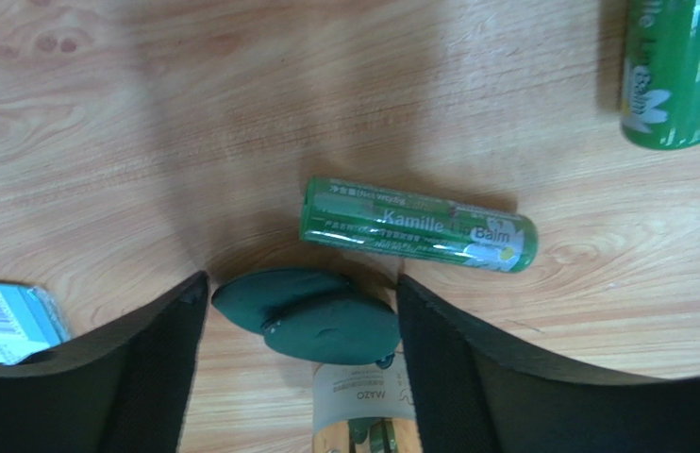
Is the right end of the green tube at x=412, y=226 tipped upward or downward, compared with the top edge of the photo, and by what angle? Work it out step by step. Ends: right x=537, y=250; left x=302, y=205
Result: down by 11°
